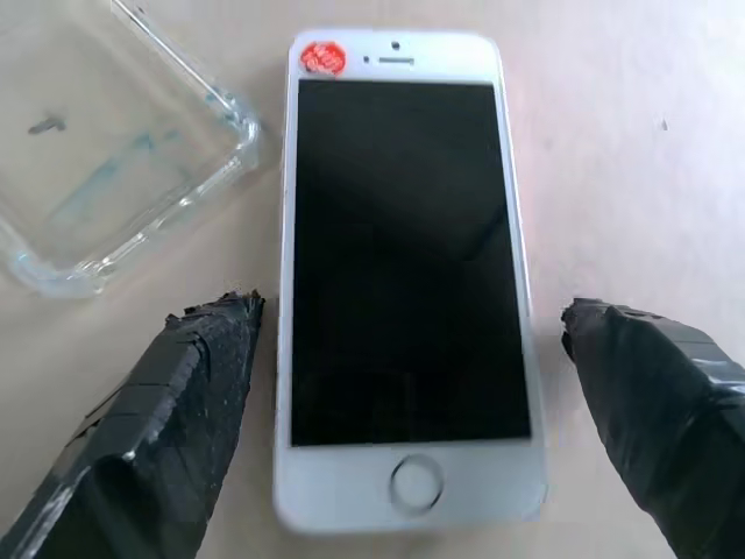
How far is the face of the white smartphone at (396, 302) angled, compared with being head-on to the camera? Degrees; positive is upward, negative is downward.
15
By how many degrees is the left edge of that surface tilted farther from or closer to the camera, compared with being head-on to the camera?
9° closer to the camera.
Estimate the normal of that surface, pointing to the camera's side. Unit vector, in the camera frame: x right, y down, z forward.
x=0.10, y=-0.30, z=-0.95
